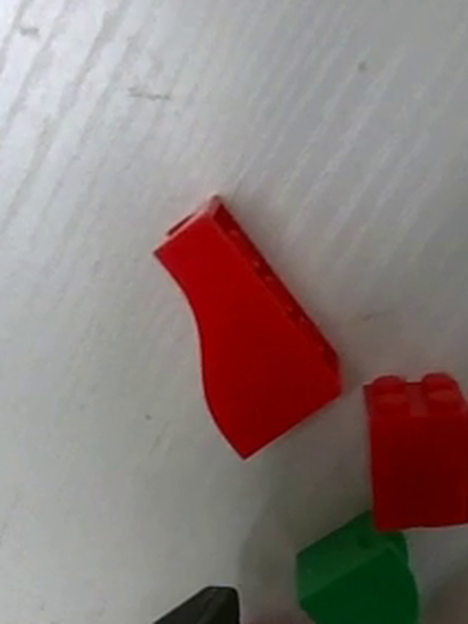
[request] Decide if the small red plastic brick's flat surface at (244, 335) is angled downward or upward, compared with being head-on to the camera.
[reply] downward
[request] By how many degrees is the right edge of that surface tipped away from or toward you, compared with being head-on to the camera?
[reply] toward me by 4 degrees
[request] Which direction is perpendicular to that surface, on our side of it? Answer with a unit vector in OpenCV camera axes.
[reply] (-0.08, 0.27, -0.96)
